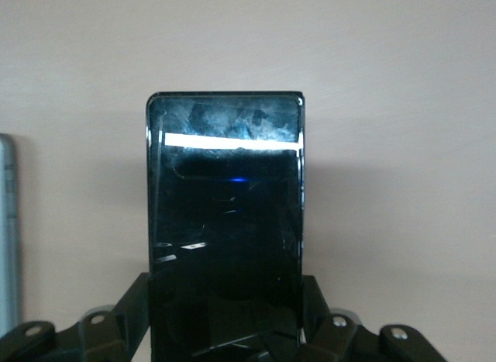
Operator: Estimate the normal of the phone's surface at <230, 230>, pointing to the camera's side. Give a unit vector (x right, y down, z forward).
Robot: (-0.01, 0.09, -1.00)
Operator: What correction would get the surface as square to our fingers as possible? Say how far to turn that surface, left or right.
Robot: turn it right by 1 degree
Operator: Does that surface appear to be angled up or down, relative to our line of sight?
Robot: down
